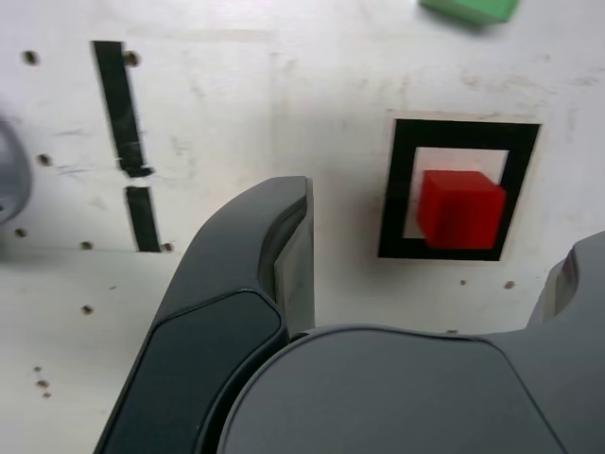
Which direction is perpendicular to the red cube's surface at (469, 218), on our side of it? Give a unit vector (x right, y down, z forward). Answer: x=-0.06, y=0.41, z=-0.91
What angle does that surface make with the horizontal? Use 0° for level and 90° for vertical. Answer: 3°
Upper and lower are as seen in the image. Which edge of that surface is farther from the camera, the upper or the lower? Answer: the lower edge
